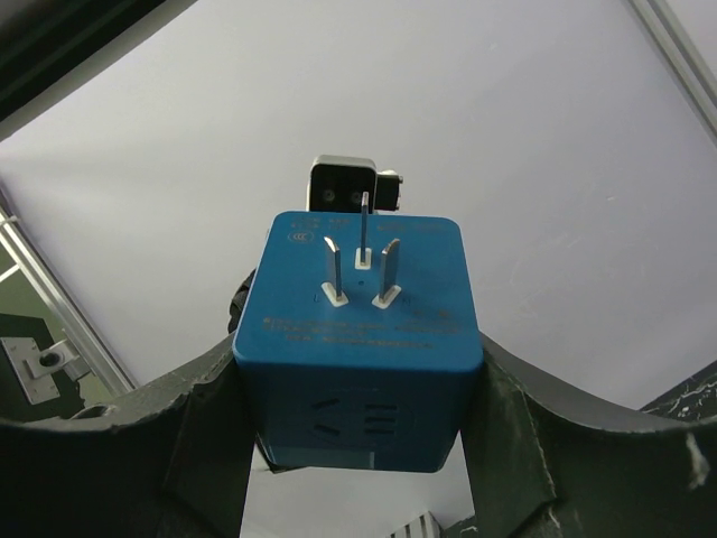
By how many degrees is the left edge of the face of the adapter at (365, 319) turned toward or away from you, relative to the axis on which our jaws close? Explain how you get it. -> Normal (right, down, forward): [-0.02, -0.72, -0.70]
Line between the fingertips: [1.00, -0.01, -0.01]
Result: 0°
